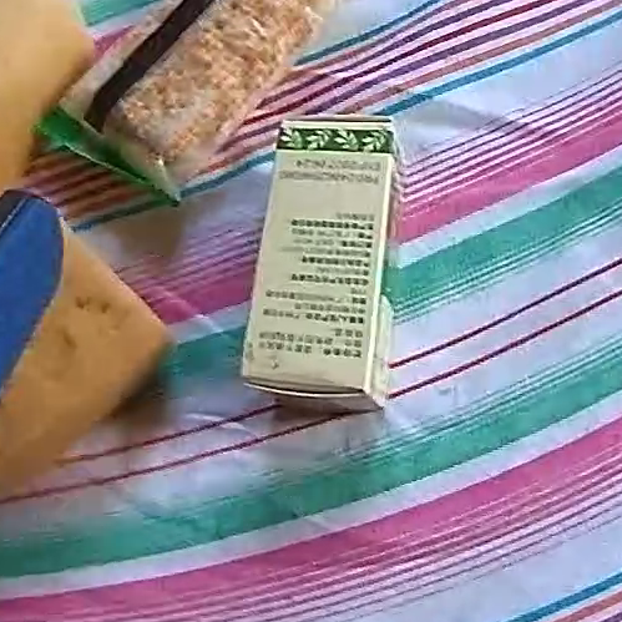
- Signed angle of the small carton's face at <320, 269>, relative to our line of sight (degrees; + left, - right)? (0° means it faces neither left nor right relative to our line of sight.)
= 12
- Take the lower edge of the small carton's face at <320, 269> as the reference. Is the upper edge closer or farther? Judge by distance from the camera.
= Farther
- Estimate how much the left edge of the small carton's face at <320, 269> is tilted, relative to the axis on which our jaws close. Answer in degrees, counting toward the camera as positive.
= -8
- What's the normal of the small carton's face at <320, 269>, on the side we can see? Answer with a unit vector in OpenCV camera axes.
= (-0.21, -0.23, -0.95)
